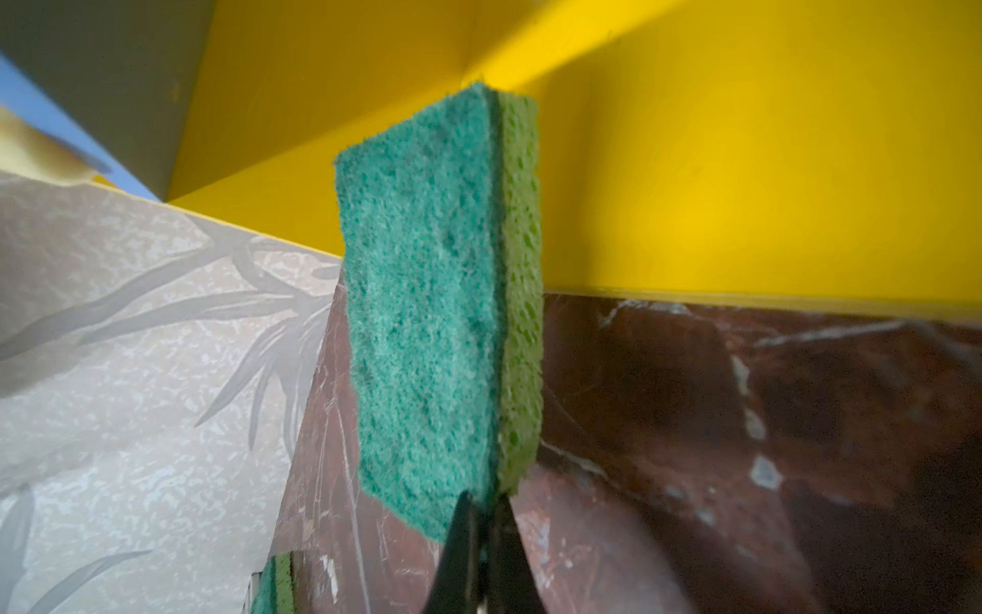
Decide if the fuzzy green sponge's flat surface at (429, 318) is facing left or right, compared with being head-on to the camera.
left
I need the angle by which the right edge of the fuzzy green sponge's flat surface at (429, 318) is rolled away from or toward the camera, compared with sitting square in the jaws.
toward by 43°
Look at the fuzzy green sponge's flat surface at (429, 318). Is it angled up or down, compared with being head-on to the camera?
down
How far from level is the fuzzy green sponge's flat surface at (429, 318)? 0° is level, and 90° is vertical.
21°
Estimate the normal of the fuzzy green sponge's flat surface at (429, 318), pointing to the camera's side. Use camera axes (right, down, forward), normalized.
[-0.65, 0.09, -0.76]
